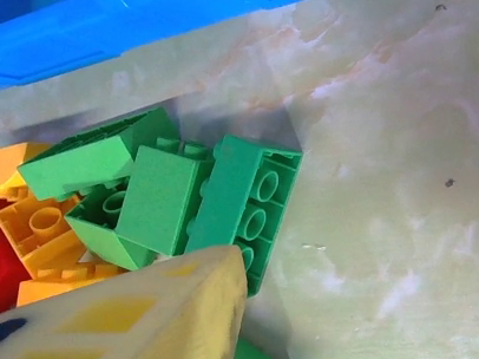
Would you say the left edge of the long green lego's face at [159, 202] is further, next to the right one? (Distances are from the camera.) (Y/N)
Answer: Y
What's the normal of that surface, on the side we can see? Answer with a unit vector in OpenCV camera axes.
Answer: x=-0.58, y=-0.02, z=-0.81
